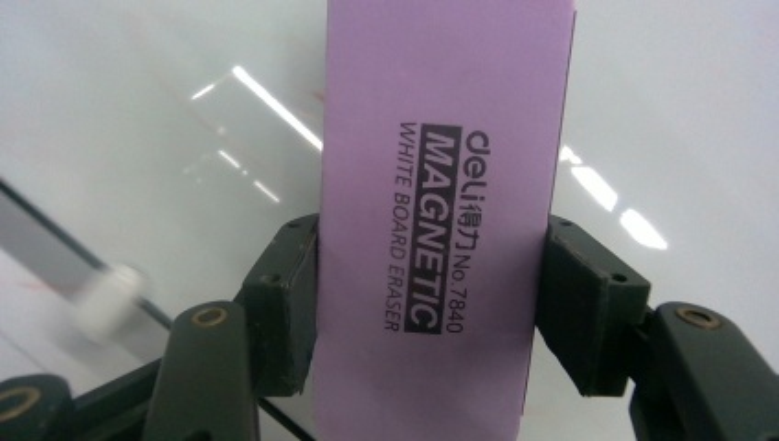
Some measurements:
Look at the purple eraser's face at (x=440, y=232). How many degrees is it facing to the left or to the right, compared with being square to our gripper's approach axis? 3 degrees to the left
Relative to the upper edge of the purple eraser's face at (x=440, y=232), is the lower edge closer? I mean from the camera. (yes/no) no
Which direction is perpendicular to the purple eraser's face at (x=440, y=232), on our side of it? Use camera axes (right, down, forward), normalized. [-0.05, 0.18, -0.98]
